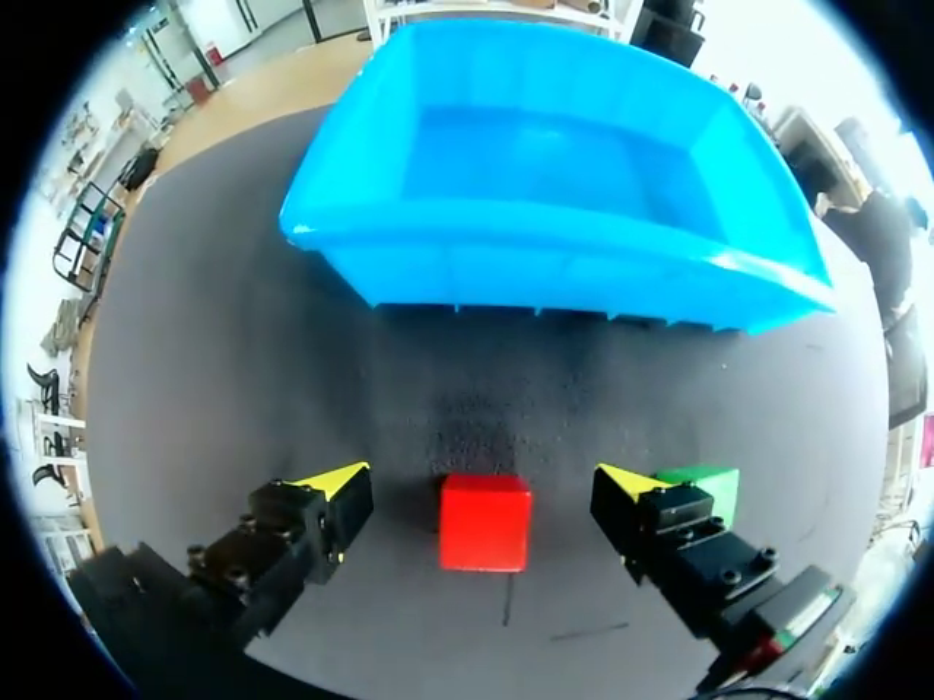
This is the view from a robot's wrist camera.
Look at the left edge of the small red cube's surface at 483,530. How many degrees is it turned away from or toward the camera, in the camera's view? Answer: toward the camera by 3 degrees
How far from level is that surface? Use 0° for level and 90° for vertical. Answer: 2 degrees
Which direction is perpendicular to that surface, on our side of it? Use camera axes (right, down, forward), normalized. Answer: x=0.00, y=-0.21, z=-0.98
